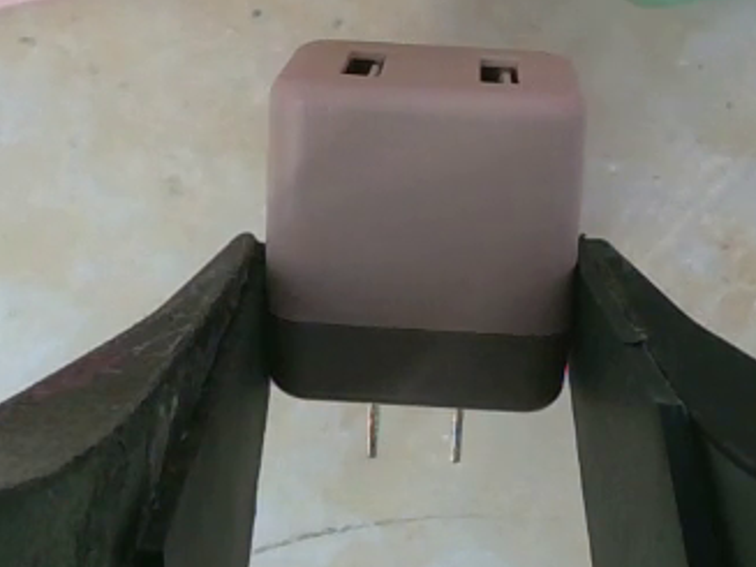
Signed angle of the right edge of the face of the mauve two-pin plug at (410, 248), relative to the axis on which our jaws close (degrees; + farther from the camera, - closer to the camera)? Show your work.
Normal (right, down, forward): [-0.09, 0.40, -0.91]
Line between the fingertips: [1.00, 0.01, -0.07]
Result: -1
